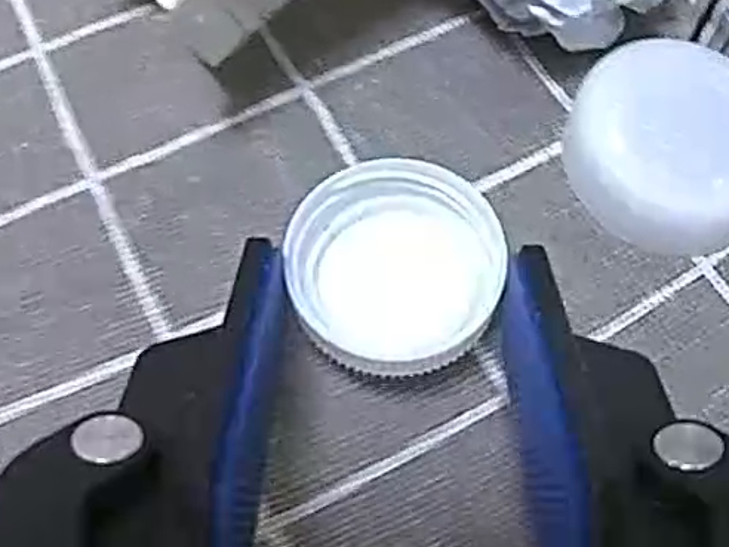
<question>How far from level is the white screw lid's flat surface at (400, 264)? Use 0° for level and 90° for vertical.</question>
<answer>16 degrees</answer>
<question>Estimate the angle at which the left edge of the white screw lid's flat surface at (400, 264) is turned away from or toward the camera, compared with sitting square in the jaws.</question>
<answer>toward by 1 degree</answer>
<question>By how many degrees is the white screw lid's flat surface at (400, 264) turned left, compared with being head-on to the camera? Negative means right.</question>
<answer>-2</answer>
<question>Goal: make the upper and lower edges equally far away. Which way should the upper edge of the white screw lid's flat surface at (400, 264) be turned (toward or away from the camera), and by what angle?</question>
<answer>turn it toward the camera by 9 degrees</answer>
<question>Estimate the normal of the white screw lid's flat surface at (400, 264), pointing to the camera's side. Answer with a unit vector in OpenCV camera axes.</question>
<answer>x=0.00, y=-0.15, z=-0.99</answer>
